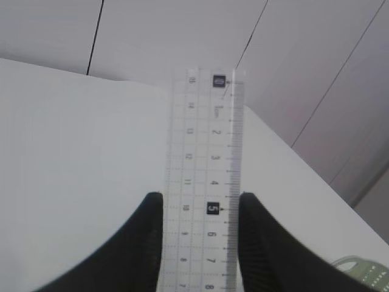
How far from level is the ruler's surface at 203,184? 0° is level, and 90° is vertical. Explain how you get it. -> Normal (right, down, forward): [-0.02, 0.10, -1.00]
Up: [0.36, -0.80, -0.48]
Result: 67°
